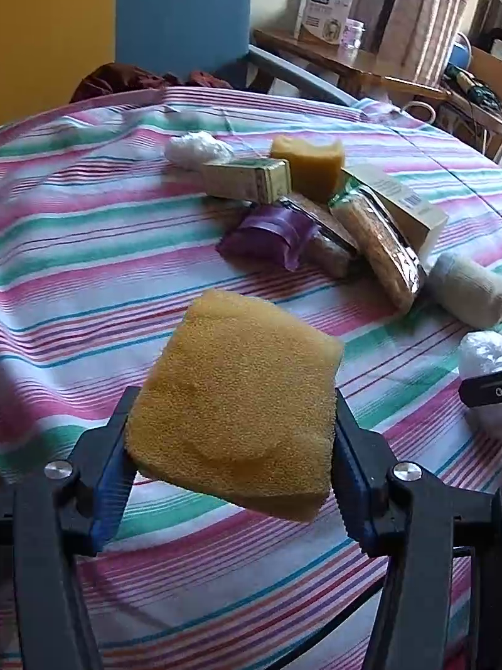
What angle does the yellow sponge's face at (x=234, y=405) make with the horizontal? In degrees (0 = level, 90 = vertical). 10°
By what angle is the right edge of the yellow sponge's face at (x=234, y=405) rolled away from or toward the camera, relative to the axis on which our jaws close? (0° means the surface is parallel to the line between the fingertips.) toward the camera by 1°
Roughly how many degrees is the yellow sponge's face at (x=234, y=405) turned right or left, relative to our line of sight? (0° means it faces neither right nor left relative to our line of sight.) 0°
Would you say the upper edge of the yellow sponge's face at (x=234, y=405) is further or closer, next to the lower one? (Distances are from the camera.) further
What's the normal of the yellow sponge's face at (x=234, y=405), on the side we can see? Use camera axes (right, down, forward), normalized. [0.04, -0.59, -0.81]
